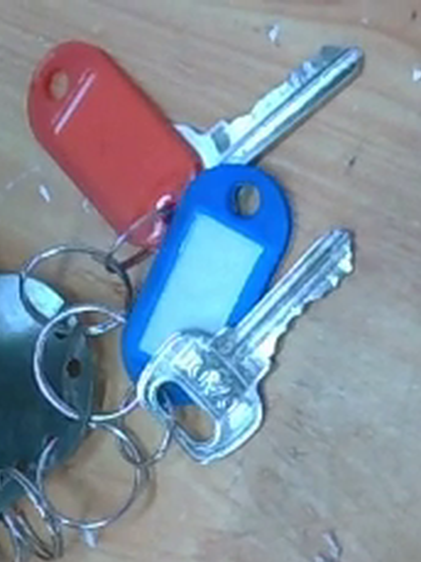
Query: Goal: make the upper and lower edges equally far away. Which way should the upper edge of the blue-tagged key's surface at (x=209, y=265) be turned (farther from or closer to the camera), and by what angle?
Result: Turn it 2° closer to the camera
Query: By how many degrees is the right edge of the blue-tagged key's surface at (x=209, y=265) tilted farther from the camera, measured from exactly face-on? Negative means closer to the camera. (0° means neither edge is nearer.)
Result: -21
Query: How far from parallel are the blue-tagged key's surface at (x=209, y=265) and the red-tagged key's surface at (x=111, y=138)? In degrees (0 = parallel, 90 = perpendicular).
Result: 10°
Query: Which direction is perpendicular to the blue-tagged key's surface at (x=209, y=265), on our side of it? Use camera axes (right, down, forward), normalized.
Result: x=-0.36, y=-0.01, z=-0.93
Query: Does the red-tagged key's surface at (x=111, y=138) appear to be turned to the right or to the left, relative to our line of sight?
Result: To the left
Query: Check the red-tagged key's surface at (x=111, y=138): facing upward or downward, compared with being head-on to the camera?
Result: Upward
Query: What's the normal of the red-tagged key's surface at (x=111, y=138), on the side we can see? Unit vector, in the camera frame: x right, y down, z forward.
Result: x=-0.49, y=-0.09, z=-0.87
